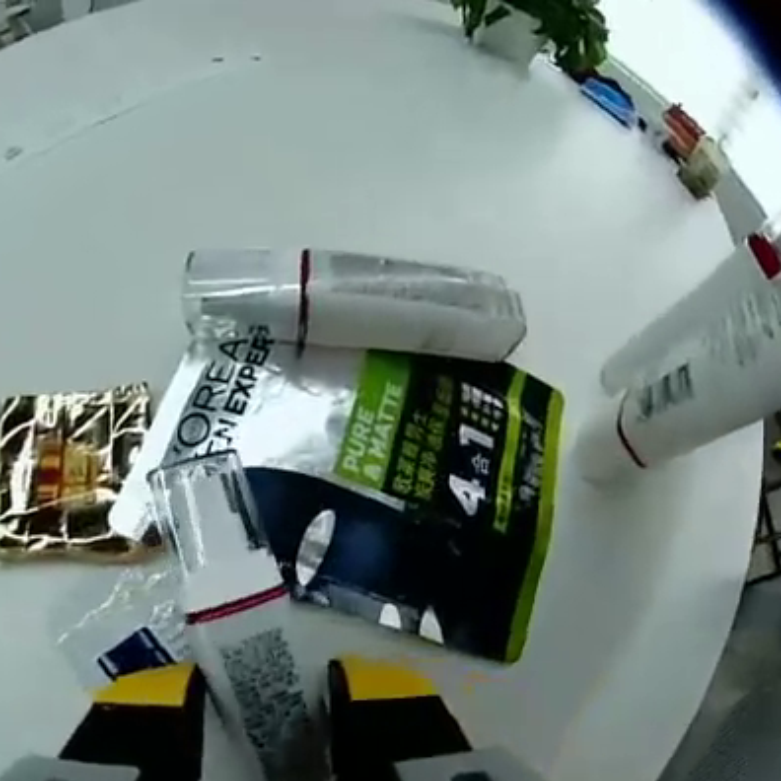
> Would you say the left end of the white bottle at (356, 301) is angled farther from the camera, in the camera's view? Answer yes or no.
No.
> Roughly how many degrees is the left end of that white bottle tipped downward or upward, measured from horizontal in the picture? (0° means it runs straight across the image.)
7° upward.
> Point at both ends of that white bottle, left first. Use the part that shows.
(184, 291) and (525, 332)
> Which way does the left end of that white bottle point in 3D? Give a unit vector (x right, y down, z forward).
x=-0.97, y=-0.10, z=-0.23
